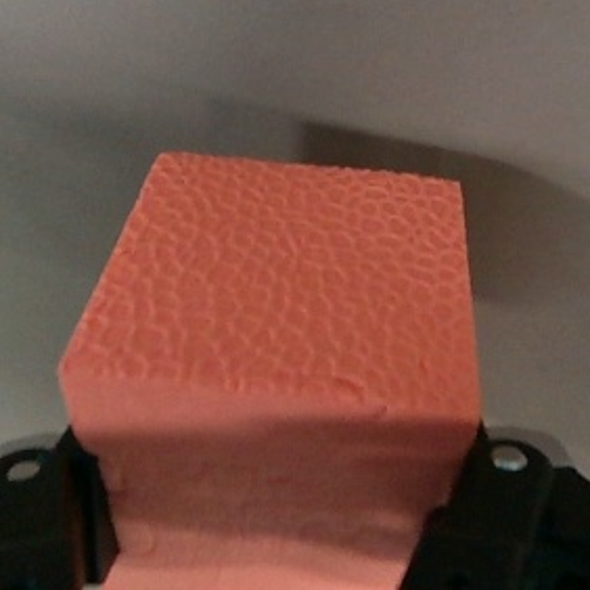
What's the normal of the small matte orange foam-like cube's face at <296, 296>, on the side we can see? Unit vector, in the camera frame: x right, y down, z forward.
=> x=0.01, y=-0.63, z=-0.77
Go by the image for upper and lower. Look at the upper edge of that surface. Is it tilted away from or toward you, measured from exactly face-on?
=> away
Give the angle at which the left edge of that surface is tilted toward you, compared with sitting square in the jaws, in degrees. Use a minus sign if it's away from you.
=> 3
